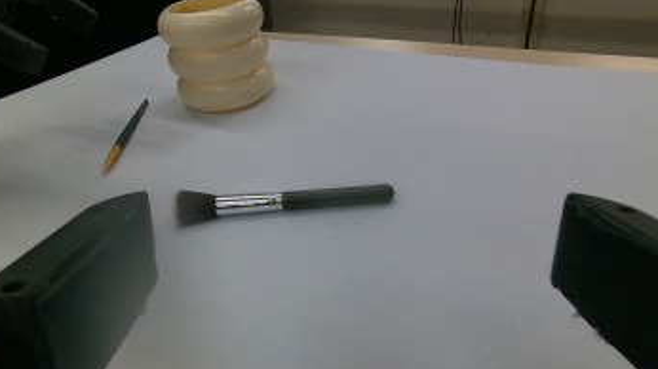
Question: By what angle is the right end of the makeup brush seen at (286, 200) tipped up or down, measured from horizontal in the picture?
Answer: 4 degrees up.

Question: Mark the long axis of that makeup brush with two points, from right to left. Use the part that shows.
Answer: (393, 193) and (177, 208)

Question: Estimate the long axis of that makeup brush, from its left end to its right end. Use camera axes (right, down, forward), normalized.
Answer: [1.00, -0.07, -0.04]

